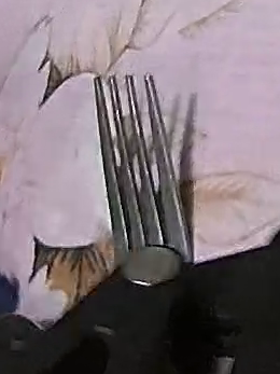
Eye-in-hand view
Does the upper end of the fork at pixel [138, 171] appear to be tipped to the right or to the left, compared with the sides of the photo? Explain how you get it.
Ends: upper [120, 73]; lower [161, 266]
Result: left
